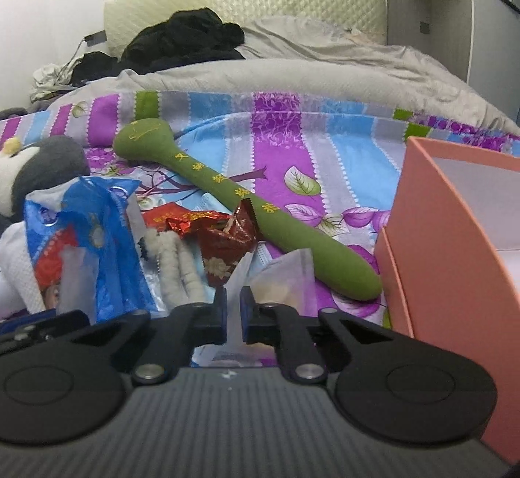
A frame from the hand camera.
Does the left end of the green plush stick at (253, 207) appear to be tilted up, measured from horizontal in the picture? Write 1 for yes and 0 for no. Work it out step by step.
Ends: left (123, 124); right (378, 295)
Result: 1
